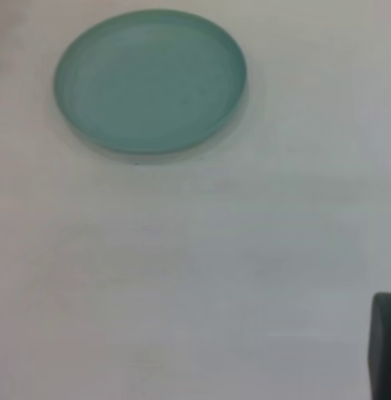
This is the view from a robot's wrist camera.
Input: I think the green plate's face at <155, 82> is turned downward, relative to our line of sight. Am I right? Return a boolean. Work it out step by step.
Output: Normal (right, down, forward): [-0.07, -0.48, -0.87]
Result: false
